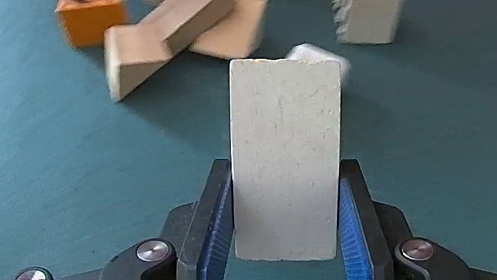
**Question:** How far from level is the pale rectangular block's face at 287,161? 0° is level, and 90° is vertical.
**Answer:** 46°

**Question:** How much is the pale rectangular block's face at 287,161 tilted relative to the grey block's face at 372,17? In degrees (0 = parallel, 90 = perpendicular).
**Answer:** 41°

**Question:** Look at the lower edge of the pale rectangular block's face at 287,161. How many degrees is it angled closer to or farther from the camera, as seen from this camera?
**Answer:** farther from the camera by 15°

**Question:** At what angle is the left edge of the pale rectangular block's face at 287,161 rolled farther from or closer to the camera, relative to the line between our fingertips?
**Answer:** farther from the camera by 1°

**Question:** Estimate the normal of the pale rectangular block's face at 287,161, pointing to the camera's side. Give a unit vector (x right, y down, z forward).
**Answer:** [-0.10, 0.22, -0.97]

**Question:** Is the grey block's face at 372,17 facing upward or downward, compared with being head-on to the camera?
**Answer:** downward

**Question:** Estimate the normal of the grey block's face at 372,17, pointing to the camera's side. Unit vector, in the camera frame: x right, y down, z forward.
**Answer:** [-0.05, 0.80, -0.59]

